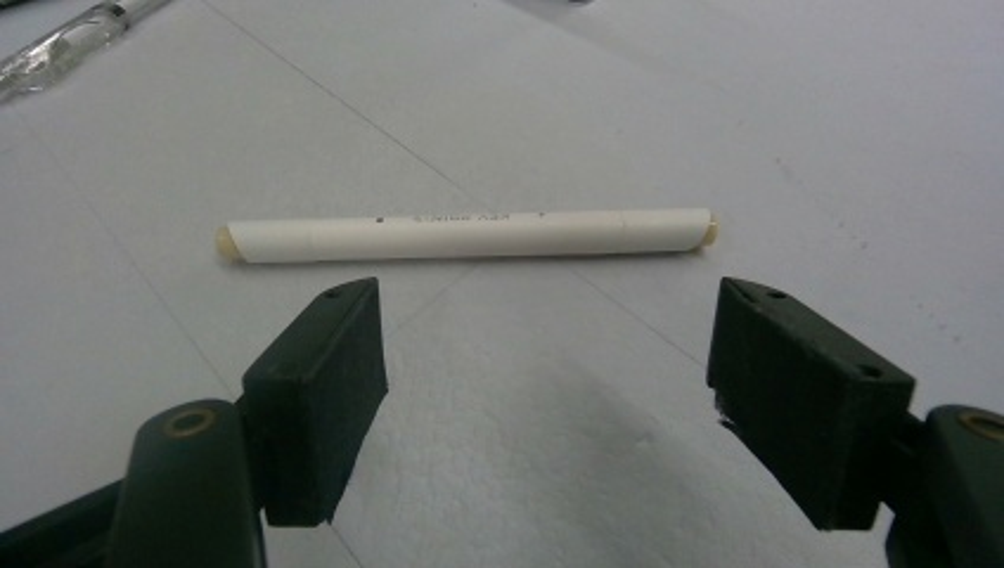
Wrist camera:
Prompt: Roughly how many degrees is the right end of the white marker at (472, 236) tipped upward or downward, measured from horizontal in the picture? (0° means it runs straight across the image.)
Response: Upward by 2 deg

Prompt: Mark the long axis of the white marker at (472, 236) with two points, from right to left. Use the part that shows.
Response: (716, 229) and (217, 245)

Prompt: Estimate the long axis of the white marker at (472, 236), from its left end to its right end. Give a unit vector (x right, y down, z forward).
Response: x=1.00, y=-0.03, z=0.01

